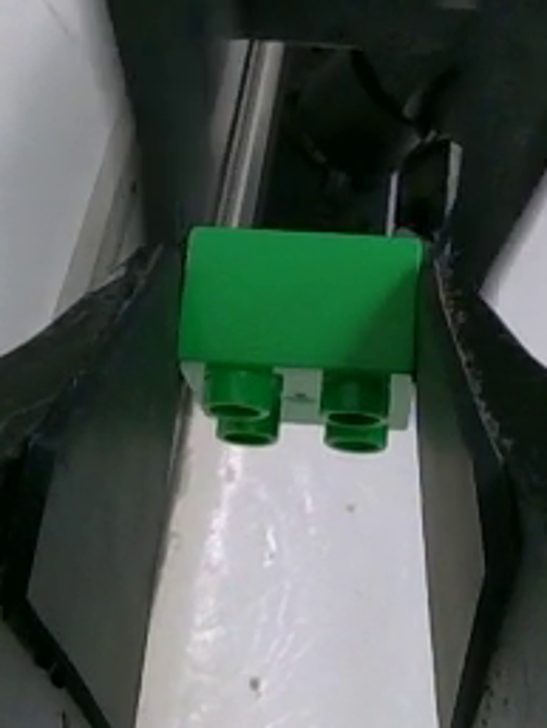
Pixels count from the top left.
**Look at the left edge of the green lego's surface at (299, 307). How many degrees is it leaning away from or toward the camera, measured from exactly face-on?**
4 degrees away

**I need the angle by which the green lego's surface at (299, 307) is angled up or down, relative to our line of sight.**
17 degrees up

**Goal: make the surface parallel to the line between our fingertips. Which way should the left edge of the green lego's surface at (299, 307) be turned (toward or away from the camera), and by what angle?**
turn it 2 degrees toward the camera

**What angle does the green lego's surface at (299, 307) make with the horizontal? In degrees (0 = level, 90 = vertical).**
36 degrees

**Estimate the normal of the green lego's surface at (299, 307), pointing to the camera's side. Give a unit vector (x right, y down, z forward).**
x=-0.10, y=-0.24, z=-0.97

